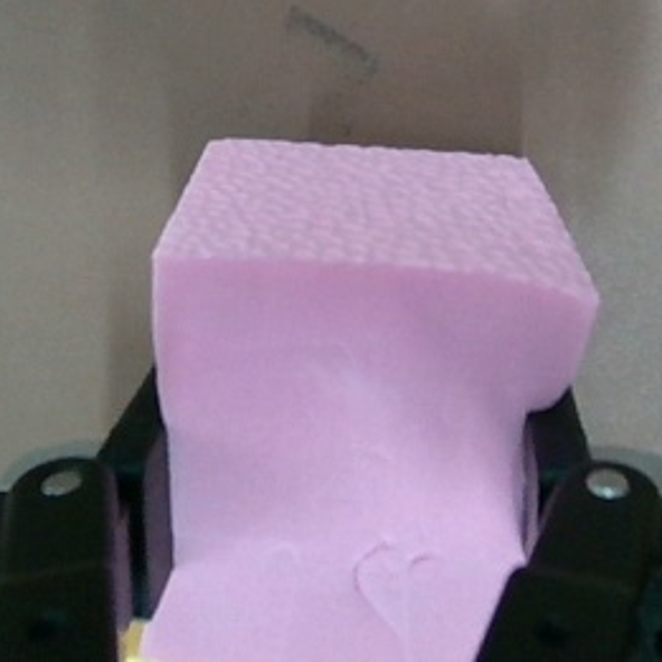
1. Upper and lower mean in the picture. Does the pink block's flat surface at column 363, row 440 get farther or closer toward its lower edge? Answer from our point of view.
farther
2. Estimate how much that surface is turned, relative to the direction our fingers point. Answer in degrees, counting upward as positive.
-6
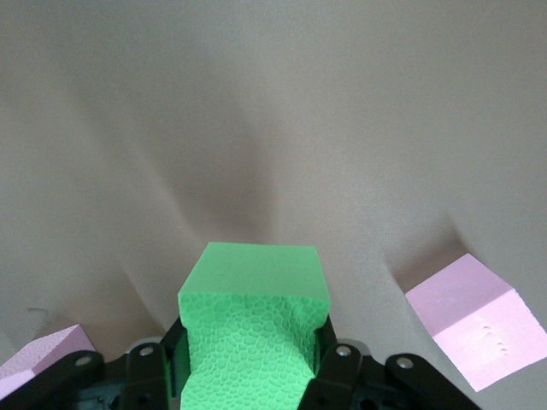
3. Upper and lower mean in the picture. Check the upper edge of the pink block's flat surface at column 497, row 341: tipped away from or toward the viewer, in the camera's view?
toward the viewer
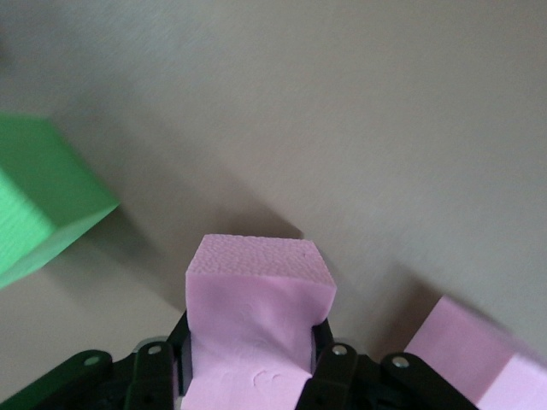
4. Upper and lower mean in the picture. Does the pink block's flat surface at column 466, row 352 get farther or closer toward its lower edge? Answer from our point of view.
closer
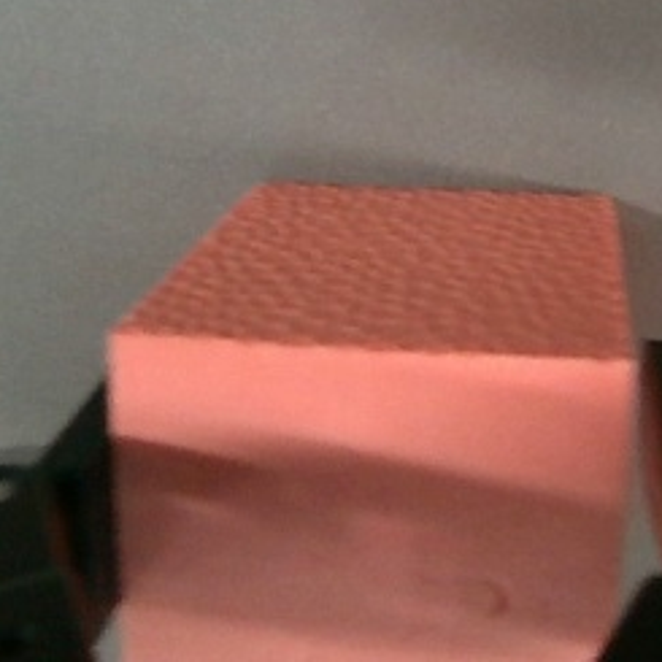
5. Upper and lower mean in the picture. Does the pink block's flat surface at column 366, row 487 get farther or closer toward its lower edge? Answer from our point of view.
farther
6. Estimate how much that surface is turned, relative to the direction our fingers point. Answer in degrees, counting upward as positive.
-3
